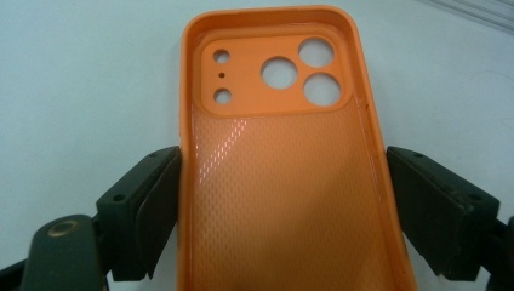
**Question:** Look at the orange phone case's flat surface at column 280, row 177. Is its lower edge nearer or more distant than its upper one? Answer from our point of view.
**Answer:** Nearer.

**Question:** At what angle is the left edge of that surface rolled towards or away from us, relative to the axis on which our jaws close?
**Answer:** 0 degrees.

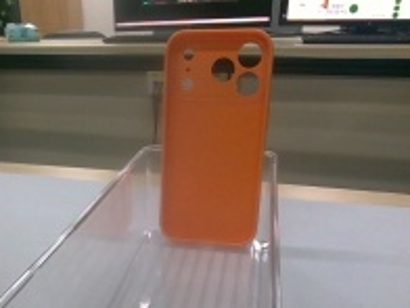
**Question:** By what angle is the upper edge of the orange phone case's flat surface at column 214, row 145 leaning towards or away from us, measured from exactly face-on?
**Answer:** Towards by 2 degrees.

